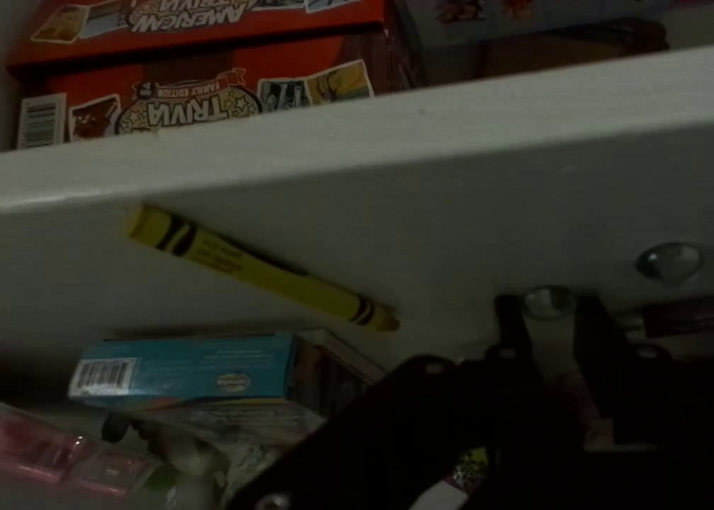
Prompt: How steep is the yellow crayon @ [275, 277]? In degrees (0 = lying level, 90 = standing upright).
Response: 2 degrees.

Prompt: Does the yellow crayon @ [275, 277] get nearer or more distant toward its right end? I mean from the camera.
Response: More distant.

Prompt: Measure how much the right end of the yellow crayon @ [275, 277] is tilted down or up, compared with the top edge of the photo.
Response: Down by 22 degrees.

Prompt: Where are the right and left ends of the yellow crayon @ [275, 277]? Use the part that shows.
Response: [398, 327] and [132, 218]

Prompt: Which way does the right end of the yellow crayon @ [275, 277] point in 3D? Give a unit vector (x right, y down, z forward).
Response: [0.74, 0.38, 0.55]

